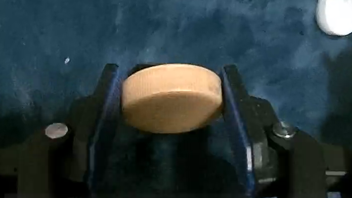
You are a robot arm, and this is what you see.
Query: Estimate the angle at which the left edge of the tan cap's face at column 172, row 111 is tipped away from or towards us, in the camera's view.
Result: Towards us by 4°
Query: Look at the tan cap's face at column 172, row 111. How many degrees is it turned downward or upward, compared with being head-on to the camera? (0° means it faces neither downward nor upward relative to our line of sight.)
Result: Downward by 58°
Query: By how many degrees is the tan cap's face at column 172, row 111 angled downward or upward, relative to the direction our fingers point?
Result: Downward by 21°
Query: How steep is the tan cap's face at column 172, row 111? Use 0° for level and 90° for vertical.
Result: 64°
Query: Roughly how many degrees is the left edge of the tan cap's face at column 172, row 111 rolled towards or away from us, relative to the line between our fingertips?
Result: Towards us by 2°
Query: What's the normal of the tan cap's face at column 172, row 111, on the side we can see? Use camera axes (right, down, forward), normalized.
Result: x=0.05, y=0.82, z=-0.57
